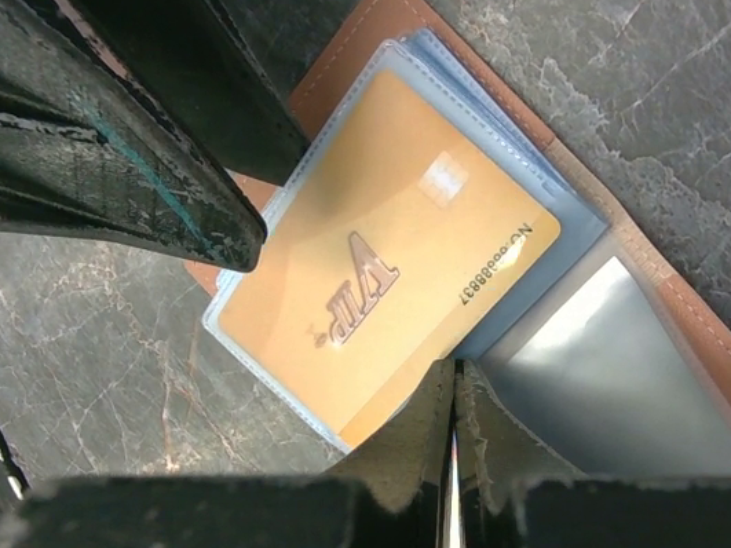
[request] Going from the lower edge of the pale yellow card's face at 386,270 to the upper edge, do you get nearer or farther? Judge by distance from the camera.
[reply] nearer
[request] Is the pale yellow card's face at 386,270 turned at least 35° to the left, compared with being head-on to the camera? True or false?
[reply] false
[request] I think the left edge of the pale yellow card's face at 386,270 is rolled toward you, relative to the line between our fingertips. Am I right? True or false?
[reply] false
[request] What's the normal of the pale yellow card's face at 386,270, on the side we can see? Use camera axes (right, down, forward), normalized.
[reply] (-0.41, 0.20, -0.89)
